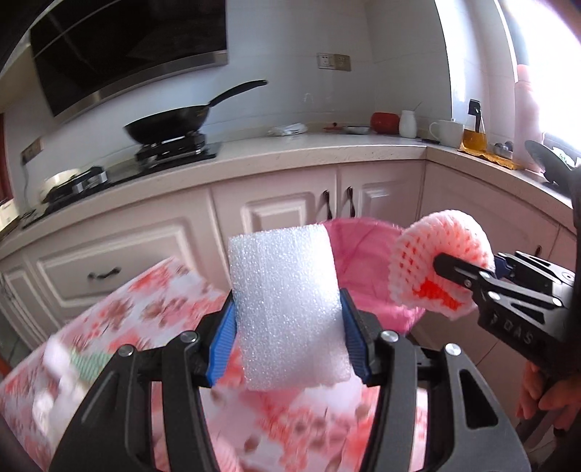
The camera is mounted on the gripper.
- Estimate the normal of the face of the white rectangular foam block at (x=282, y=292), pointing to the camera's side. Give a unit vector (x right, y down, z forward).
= (-0.02, -0.32, -0.95)
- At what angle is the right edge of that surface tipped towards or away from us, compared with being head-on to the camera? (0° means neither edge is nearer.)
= 3 degrees towards
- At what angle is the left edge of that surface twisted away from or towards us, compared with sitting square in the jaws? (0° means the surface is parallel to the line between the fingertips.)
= 2 degrees away
